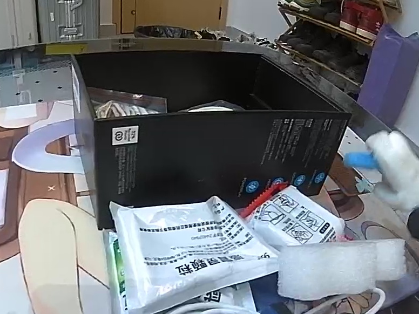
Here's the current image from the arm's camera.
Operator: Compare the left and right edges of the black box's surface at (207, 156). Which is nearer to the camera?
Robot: Left.
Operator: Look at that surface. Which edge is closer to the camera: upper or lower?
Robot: Upper.
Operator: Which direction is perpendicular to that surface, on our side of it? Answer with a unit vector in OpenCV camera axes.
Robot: [0.42, 0.54, -0.72]
